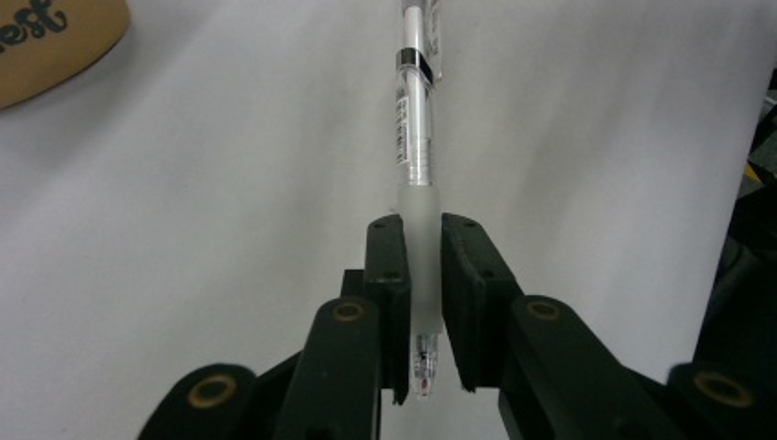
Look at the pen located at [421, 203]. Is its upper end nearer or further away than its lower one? Further away.
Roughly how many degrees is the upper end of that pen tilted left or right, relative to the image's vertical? Left by 3 deg.
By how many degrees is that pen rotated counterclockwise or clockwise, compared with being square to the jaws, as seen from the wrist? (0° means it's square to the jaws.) Counterclockwise by 2 deg.
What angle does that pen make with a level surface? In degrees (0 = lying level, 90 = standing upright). 1 deg.
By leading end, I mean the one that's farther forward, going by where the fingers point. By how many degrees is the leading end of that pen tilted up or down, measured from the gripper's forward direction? Up by 60 deg.
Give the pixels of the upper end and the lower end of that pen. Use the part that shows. [412, 0] and [429, 398]
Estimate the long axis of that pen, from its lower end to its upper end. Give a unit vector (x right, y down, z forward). x=-0.02, y=-0.97, z=0.22
